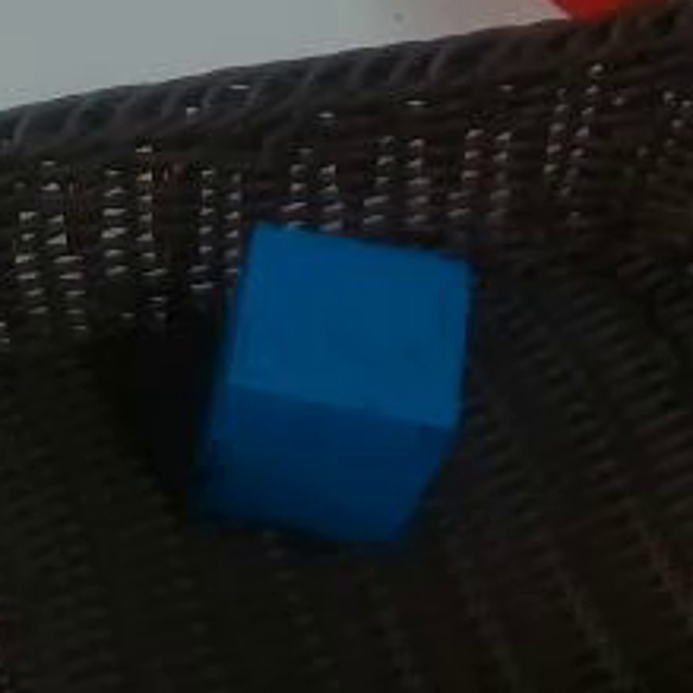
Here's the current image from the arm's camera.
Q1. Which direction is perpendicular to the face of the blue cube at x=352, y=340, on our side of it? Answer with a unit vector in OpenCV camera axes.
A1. [0.24, -0.57, -0.79]

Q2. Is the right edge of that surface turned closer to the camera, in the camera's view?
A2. No

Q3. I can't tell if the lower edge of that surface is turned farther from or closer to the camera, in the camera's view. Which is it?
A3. Closer

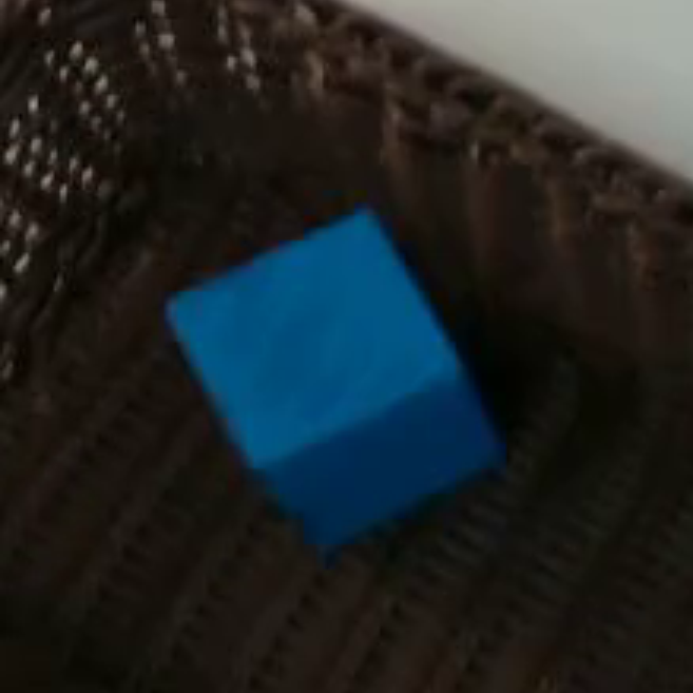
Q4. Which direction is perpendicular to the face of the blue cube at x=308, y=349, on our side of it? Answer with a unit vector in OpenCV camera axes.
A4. [-0.28, -0.43, -0.86]

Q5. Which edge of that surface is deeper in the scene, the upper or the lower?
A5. Upper

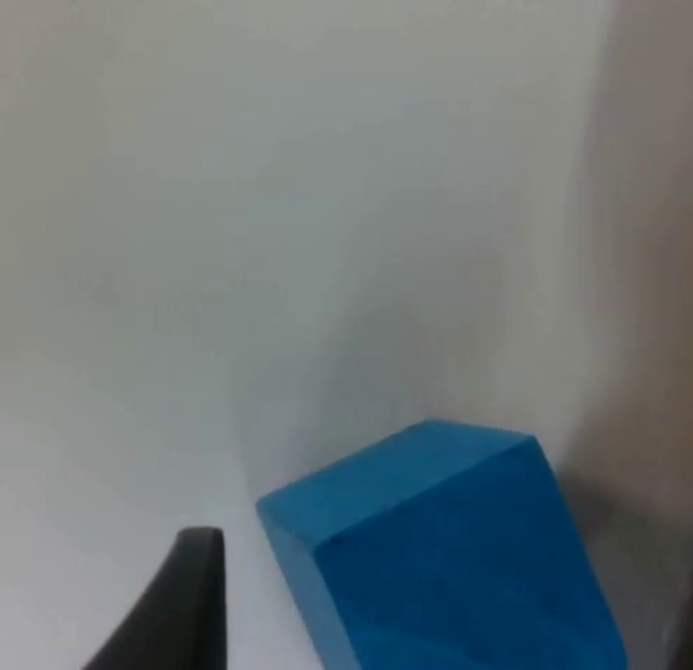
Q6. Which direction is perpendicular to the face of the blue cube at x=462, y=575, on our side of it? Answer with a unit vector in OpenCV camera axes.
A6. [0.29, -0.05, -0.96]

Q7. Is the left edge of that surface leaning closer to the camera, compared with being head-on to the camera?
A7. Yes

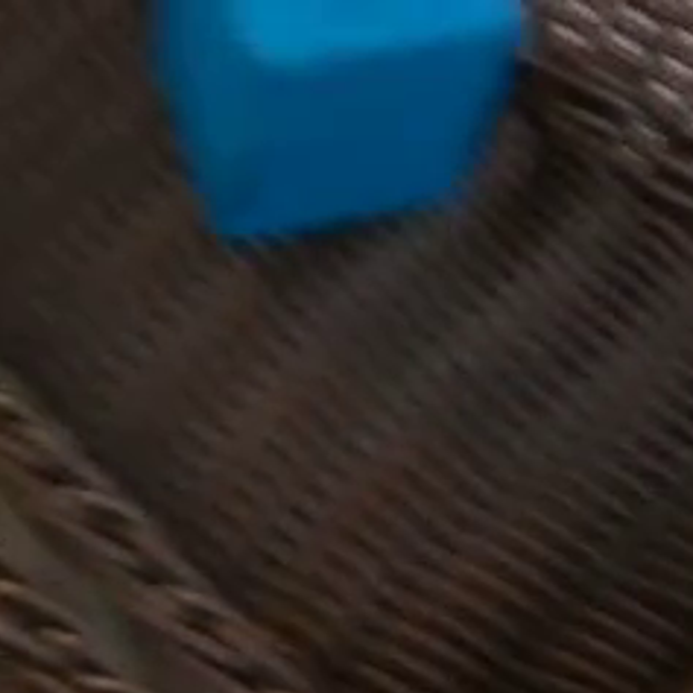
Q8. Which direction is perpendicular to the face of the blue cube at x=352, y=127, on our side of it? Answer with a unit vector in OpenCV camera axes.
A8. [0.28, 0.83, -0.48]

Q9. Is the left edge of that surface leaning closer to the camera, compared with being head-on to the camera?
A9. Yes

